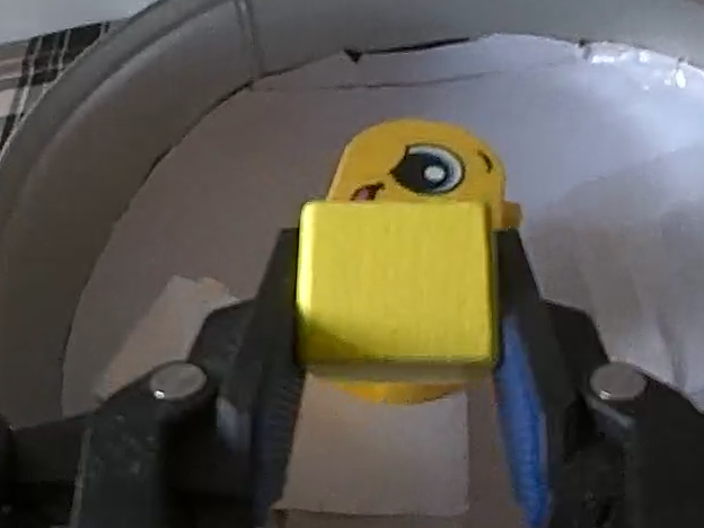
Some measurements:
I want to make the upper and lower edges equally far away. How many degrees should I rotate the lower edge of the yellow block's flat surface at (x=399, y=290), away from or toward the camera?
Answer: Turn it away from the camera by 7°
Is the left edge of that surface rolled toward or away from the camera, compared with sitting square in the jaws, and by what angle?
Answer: Away by 3°
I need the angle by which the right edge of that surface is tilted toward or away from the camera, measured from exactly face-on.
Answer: Toward by 2°
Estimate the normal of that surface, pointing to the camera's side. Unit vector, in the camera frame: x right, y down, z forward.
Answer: (-0.11, -0.17, -0.98)
